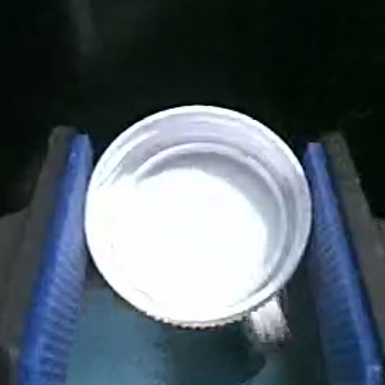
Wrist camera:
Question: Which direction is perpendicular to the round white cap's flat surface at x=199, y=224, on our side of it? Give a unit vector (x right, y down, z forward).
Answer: (0.05, -0.19, -0.98)

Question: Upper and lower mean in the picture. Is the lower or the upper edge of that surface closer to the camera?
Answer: lower

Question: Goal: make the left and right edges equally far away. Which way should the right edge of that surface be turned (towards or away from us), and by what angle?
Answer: turn it 3 deg towards us

